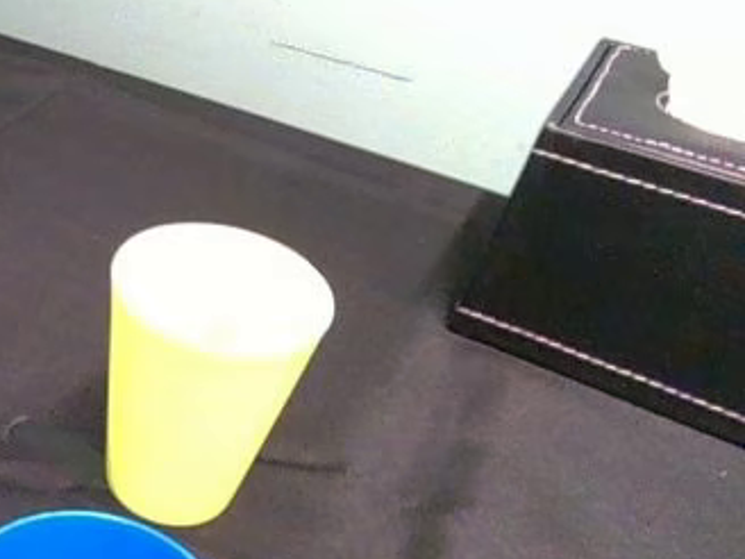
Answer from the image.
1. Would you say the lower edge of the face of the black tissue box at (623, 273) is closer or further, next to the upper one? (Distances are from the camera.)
Further
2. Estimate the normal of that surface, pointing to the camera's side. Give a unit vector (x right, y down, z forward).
x=-0.31, y=0.43, z=-0.85
